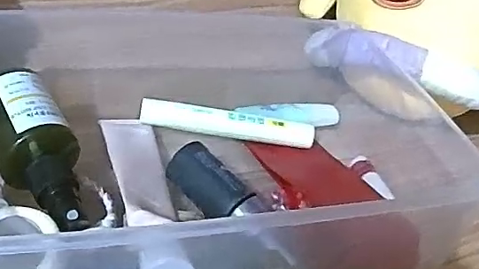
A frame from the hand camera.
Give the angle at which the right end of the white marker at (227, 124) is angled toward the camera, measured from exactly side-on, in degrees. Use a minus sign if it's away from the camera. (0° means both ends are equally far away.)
-6

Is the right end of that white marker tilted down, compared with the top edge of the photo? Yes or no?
yes

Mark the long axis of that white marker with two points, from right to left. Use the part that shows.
(314, 138) and (140, 110)

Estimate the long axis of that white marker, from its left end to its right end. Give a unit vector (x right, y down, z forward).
(0.98, 0.16, 0.12)

